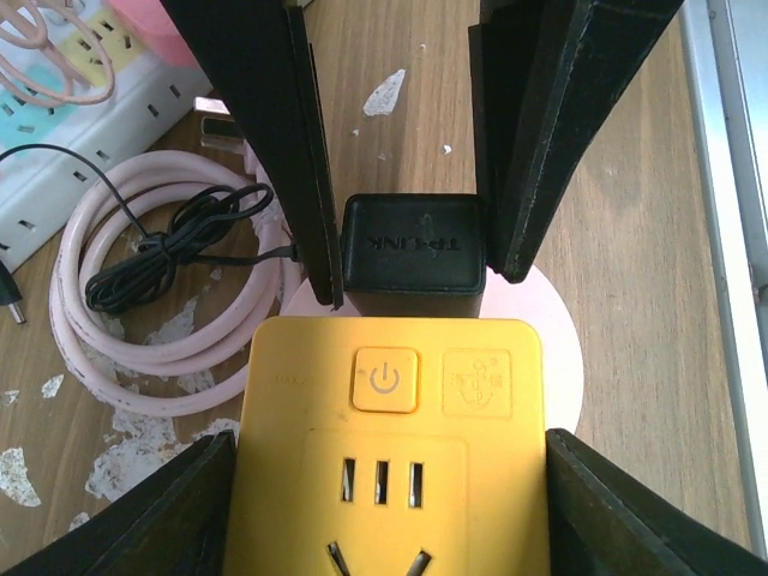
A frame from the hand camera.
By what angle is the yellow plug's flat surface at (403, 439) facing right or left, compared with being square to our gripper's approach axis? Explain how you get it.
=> Normal (right, down, forward): x=-0.13, y=-0.31, z=-0.94
Fingers: x=0.00, y=-0.42, z=0.91
Result: 10° left
